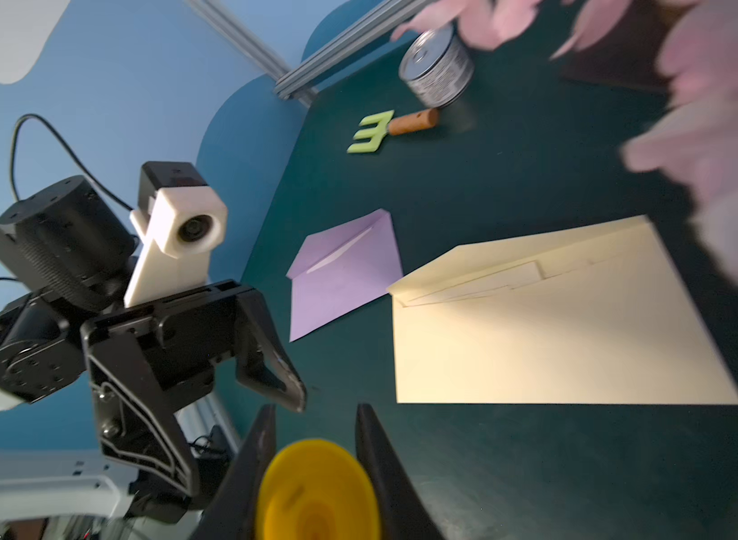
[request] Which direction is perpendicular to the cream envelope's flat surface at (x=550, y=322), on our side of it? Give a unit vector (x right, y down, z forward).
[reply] (-0.63, -0.35, -0.69)
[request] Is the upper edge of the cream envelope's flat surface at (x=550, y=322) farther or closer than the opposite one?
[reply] farther
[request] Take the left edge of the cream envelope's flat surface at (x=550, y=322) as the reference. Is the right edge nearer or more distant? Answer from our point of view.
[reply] nearer
